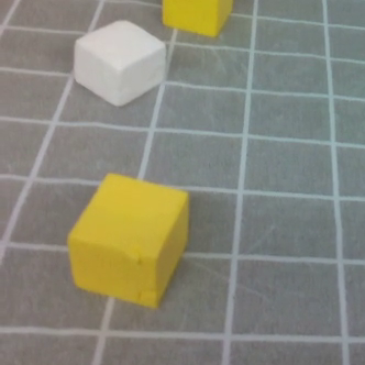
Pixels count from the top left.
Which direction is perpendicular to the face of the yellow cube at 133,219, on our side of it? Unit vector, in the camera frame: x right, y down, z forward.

x=0.06, y=-0.62, z=-0.78

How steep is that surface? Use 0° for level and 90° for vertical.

5 deg

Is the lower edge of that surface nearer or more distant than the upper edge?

nearer

